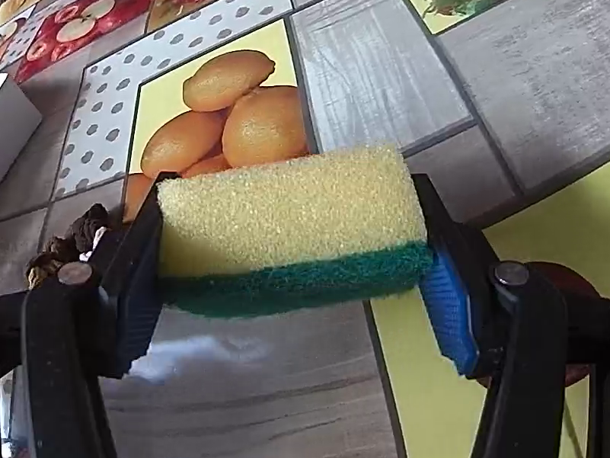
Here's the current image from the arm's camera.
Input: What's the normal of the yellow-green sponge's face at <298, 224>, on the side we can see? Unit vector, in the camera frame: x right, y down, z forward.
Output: (-0.11, -0.39, -0.91)
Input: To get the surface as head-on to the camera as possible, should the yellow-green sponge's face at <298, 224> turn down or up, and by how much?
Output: Turn it 24 deg down
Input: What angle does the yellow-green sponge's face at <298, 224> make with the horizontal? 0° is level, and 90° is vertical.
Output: 17 deg
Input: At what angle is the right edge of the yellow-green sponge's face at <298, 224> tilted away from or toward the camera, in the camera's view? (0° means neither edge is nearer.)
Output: 8 deg toward
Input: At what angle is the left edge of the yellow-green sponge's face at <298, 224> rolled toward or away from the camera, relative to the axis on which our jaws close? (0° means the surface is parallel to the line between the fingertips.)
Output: 8 deg away
